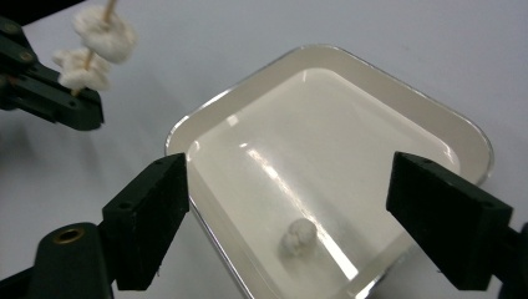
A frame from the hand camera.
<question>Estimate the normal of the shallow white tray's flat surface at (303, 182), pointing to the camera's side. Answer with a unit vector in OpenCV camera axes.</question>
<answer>[-0.18, -0.57, -0.80]</answer>
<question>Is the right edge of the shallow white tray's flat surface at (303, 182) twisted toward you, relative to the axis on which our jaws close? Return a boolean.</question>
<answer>True</answer>
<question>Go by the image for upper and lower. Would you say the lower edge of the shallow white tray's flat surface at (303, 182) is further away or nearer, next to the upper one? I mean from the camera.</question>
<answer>Nearer</answer>
